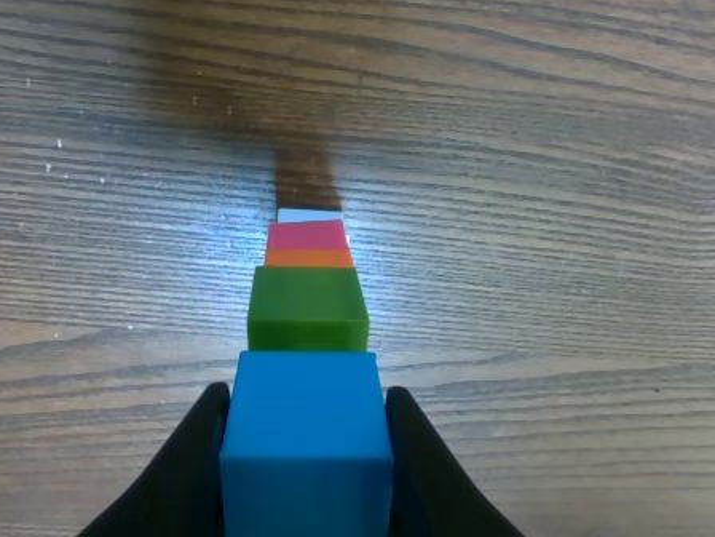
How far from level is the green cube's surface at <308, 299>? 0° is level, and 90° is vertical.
86 degrees
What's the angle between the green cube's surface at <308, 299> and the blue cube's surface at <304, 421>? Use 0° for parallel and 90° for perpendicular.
4 degrees
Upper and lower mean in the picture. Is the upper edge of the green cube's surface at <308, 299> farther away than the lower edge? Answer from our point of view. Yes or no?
Yes
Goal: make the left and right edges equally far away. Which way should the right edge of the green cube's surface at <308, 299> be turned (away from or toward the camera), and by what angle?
Turn it toward the camera by 2 degrees
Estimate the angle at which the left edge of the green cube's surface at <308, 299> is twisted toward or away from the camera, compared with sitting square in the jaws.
0 degrees
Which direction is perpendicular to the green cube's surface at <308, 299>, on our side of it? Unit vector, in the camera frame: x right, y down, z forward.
x=0.06, y=-0.89, z=-0.45
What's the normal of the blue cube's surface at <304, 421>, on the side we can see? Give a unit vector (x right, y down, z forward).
x=0.06, y=-0.86, z=-0.51
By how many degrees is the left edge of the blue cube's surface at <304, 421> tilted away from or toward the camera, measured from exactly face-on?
Toward by 1 degree
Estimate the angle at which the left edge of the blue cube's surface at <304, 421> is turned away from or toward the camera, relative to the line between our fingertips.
Away by 1 degree
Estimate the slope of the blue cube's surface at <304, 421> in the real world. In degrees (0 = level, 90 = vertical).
82 degrees
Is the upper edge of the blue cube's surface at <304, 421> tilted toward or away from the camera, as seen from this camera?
Away
